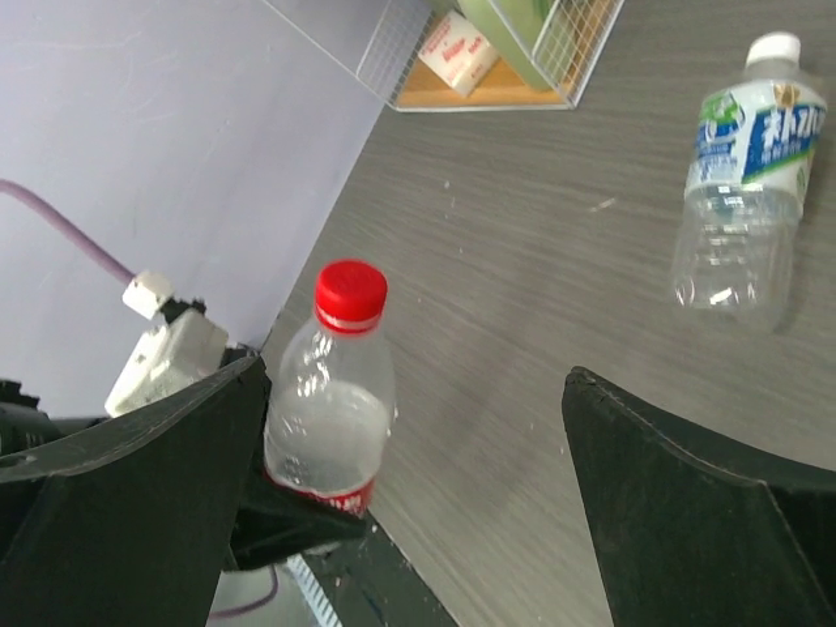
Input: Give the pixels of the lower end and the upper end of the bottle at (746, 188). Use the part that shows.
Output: (718, 323) and (779, 32)
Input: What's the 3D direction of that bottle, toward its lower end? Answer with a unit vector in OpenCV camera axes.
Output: [-0.26, 0.96, -0.09]
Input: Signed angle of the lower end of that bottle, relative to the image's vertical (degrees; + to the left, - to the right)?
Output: 12
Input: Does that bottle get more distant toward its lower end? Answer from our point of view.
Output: no
